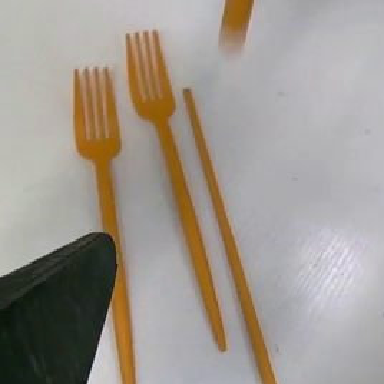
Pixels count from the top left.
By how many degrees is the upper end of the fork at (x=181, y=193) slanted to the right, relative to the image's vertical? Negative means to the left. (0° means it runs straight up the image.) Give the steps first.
Ends: upper (x=136, y=33); lower (x=225, y=350)
Result: -16
